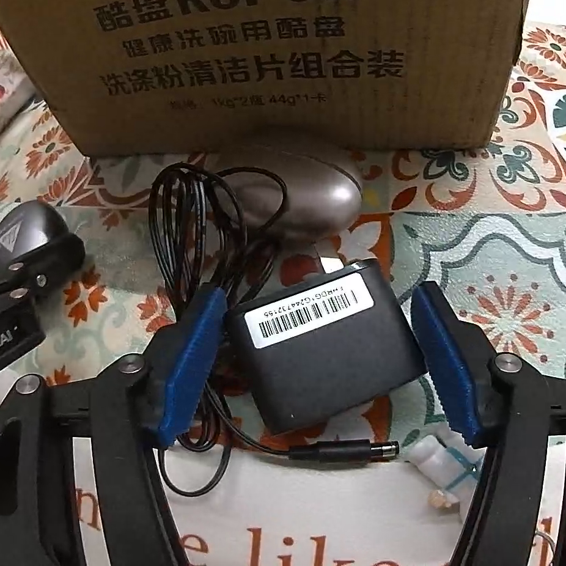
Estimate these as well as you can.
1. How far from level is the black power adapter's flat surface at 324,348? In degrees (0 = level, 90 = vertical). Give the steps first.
Normal (right, down, forward): [-0.05, -0.32, -0.95]
Up: [-0.19, -0.39, -0.90]
Result: 9°
